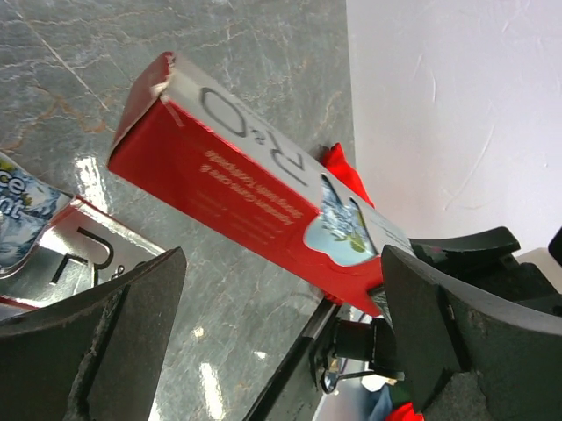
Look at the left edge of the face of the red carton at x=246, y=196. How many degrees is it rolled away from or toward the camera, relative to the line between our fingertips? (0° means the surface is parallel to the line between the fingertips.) 8 degrees toward
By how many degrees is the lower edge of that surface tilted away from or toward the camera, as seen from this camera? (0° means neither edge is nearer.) 41 degrees away
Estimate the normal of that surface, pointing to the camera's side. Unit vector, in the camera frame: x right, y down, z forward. [0.13, 0.69, -0.71]
